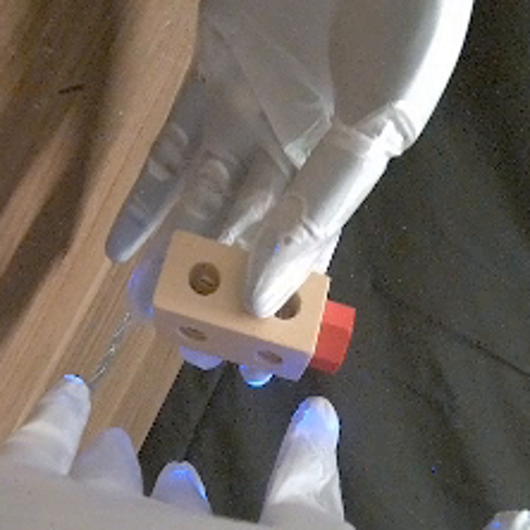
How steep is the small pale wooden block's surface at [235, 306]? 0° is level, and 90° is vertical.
88°
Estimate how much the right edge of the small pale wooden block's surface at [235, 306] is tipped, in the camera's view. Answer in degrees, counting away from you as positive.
1
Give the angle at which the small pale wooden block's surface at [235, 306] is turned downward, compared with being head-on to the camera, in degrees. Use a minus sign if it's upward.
-19
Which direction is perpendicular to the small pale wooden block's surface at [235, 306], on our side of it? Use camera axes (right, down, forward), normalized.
x=0.07, y=-0.39, z=-0.92
